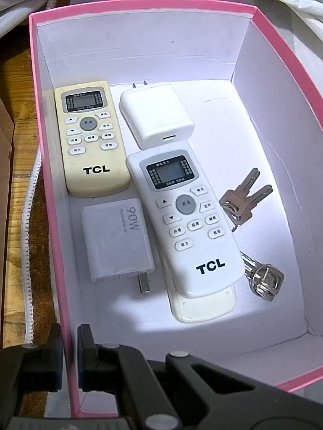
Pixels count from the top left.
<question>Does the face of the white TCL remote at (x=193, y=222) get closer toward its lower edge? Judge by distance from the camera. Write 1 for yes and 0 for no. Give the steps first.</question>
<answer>Normal (right, down, forward): [0.13, -0.33, -0.94]
Result: 1</answer>
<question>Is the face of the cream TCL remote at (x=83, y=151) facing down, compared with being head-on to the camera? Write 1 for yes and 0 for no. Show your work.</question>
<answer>Normal (right, down, forward): [0.17, -0.33, -0.93]
Result: 0</answer>
